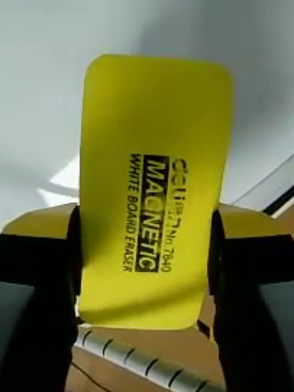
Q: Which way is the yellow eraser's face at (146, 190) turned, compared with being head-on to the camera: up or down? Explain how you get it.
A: Normal (right, down, forward): x=0.05, y=0.33, z=-0.94
Result: Down
